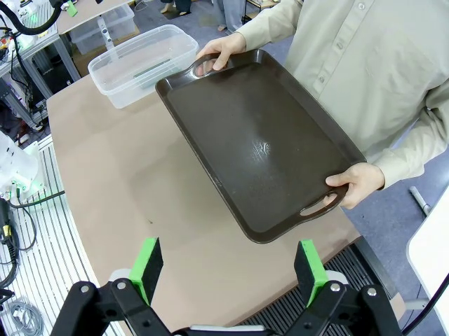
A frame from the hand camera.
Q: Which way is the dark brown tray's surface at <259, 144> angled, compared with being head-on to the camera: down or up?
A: up
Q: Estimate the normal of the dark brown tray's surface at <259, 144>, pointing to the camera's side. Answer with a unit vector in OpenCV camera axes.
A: [0.06, -0.47, -0.88]
